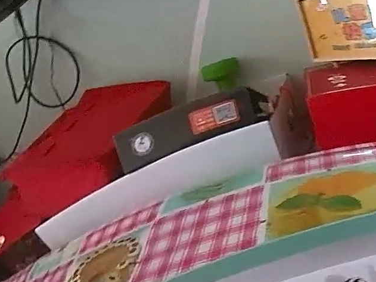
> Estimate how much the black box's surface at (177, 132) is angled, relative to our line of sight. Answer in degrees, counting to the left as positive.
17
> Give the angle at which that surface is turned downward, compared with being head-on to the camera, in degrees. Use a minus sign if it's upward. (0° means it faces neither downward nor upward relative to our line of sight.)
0
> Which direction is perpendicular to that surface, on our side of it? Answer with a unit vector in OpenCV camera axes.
x=-0.26, y=0.02, z=-0.97
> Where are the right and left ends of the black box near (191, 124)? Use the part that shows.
(268, 100) and (117, 157)
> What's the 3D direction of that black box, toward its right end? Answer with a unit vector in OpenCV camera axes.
x=0.91, y=-0.33, z=-0.24
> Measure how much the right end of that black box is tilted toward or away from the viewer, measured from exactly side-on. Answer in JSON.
{"direction": "toward", "degrees": 13}
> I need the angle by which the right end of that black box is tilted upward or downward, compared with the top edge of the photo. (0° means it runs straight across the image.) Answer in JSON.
{"direction": "up", "degrees": 21}
